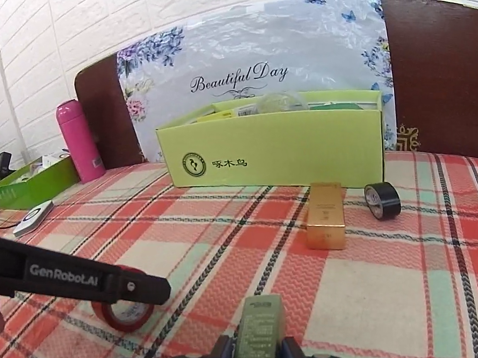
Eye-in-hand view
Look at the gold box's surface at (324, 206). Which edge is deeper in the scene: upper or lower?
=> the upper edge
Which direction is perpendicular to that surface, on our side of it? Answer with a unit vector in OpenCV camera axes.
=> [-0.18, -0.90, -0.39]
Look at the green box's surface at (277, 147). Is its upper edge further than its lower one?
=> no
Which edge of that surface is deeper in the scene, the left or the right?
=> the left edge
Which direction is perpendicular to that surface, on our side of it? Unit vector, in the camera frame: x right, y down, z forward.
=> [-0.40, 0.44, -0.81]
